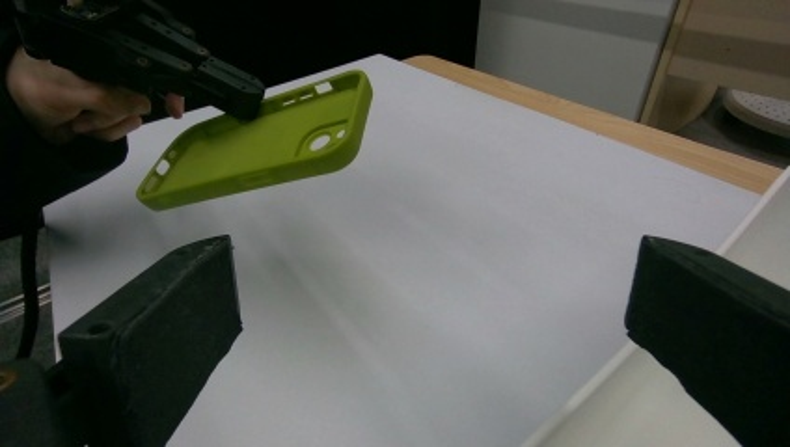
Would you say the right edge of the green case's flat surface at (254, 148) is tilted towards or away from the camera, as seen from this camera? towards
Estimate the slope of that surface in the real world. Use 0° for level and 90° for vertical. 19°
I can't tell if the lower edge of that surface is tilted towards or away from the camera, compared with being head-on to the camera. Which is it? towards
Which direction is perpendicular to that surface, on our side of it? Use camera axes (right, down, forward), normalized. x=-0.37, y=-0.63, z=-0.68
